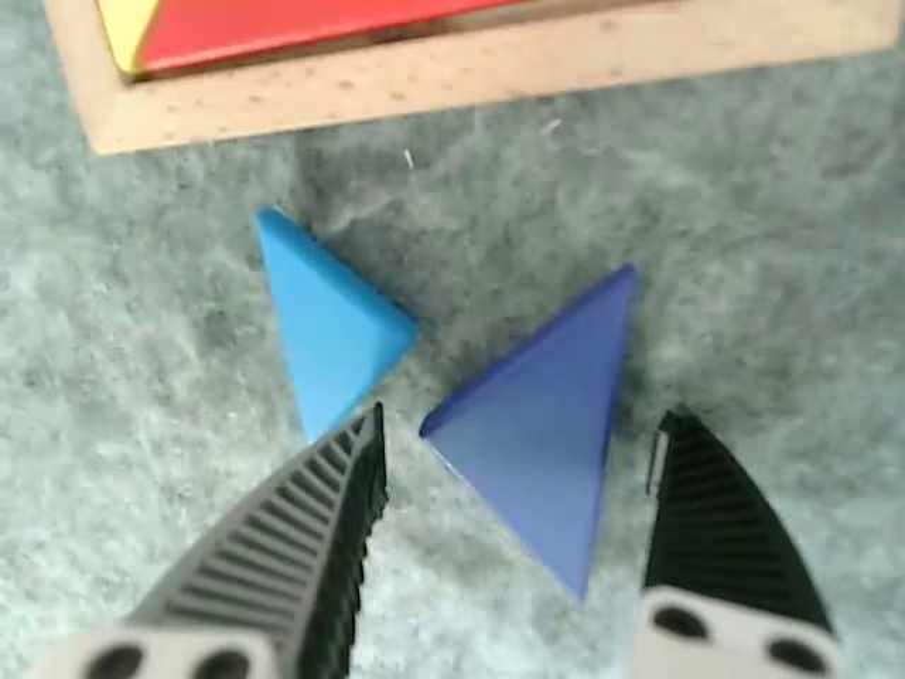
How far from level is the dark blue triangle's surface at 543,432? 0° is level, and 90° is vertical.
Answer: 1°
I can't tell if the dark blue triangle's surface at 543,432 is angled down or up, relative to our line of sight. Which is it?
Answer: down
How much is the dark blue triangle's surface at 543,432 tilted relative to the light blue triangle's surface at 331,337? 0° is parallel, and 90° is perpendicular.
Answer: 2°
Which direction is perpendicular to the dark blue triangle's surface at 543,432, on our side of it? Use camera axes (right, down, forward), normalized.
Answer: (-0.15, 0.35, -0.93)
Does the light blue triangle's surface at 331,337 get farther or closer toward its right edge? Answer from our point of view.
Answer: closer
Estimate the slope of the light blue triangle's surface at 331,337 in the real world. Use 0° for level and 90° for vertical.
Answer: 1°
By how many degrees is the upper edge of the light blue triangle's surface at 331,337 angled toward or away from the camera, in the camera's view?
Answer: 21° toward the camera
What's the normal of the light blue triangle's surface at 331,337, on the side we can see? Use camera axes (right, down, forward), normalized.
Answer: (-0.19, 0.34, -0.92)
